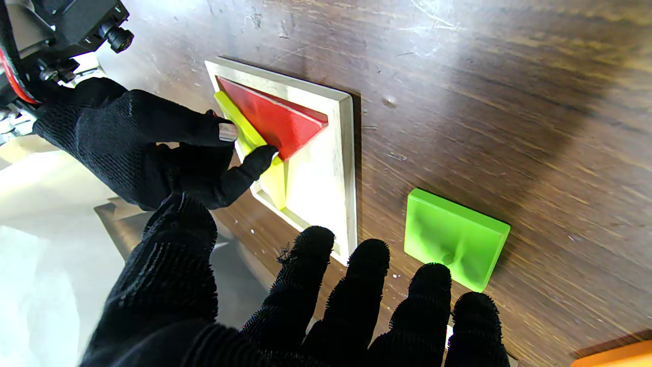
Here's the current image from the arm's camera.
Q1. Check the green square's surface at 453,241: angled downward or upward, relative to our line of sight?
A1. Down

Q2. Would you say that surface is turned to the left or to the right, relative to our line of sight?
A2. Left

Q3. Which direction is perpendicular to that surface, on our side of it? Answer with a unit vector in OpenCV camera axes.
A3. (-0.70, 0.51, -0.51)

